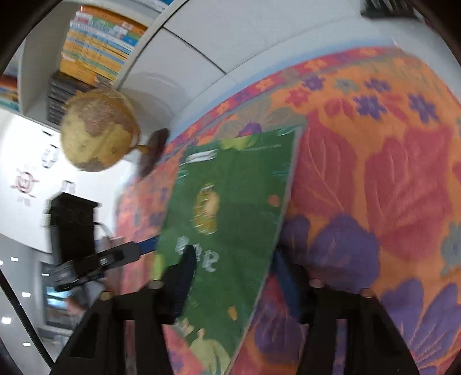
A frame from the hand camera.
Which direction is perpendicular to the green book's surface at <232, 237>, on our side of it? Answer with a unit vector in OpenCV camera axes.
[-0.64, -0.35, -0.68]

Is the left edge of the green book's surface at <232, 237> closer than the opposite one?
no

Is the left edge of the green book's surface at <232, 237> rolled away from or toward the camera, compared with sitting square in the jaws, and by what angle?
away from the camera by 40 degrees

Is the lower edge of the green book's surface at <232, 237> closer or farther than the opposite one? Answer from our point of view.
closer

